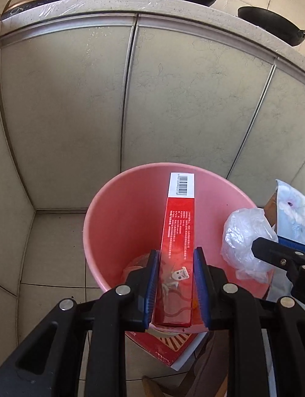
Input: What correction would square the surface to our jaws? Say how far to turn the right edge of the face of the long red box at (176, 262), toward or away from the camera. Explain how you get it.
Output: Normal (right, down, forward): (-0.13, -0.68, -0.72)
Line between the fingertips: (0.99, 0.00, -0.12)
Result: Turn it away from the camera by 2 degrees.
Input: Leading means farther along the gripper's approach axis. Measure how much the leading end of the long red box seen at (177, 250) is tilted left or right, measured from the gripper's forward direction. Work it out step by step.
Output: Ends: upper (182, 172); lower (171, 327)
Axis, lower to upper (right, down, forward): (0.15, -0.73, 0.66)
Fingers: (0.12, -0.22, 0.97)
Result: Right by 5 degrees.
